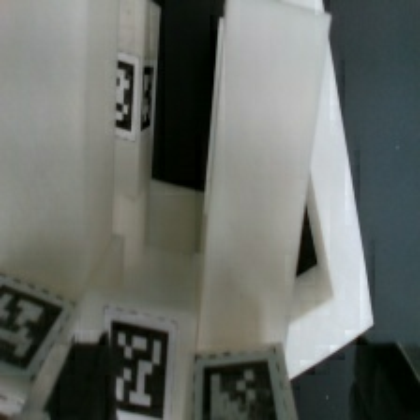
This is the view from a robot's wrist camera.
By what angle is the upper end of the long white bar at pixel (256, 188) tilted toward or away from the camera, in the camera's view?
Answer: 14° toward the camera
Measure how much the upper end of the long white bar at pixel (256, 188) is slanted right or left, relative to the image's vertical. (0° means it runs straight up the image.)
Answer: 7° right
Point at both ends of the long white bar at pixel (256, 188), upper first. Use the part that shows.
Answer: (279, 0) and (234, 368)
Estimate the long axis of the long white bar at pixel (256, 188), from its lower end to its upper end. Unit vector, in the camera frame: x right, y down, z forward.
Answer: [0.16, -0.95, -0.28]
